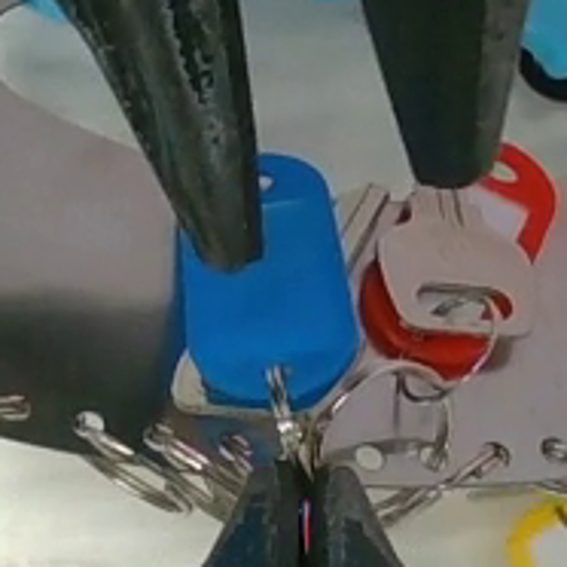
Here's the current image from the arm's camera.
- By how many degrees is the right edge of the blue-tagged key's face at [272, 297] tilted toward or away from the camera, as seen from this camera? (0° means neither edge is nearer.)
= 1 degree away
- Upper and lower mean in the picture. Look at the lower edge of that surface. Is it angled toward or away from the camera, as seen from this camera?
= Toward
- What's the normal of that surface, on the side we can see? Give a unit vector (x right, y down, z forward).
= x=0.03, y=-0.55, z=-0.83
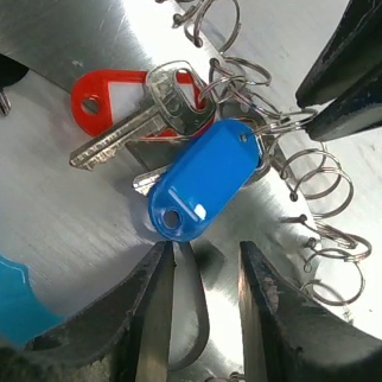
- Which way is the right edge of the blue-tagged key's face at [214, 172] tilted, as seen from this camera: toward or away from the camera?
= Away
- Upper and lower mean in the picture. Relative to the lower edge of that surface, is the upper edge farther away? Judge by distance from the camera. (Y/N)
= Y
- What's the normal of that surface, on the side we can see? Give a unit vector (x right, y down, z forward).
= x=0.40, y=-0.14, z=-0.91
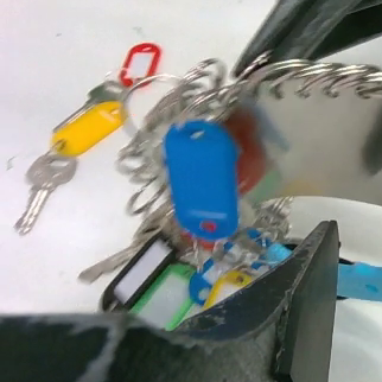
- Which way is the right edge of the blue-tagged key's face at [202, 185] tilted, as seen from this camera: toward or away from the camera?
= Toward
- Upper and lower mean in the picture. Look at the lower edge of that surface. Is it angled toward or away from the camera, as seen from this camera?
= Away
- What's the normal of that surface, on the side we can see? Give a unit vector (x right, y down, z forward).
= x=-0.30, y=0.60, z=-0.75
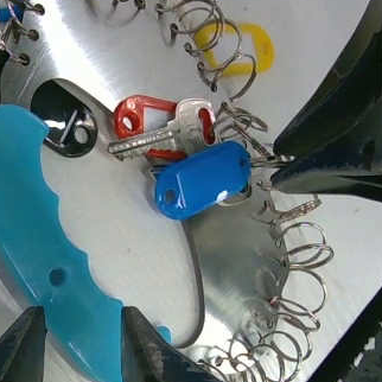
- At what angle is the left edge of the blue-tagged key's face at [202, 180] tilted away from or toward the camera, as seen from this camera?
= 39 degrees toward
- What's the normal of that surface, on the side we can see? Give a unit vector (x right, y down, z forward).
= x=0.61, y=-0.03, z=-0.79
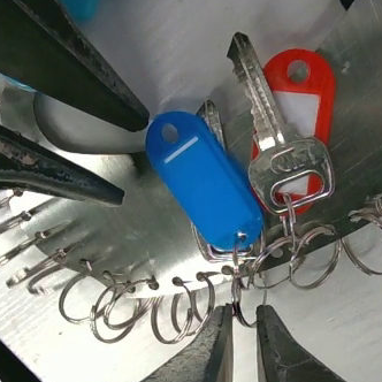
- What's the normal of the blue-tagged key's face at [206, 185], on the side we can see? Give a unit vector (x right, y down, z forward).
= x=-0.31, y=0.18, z=-0.93
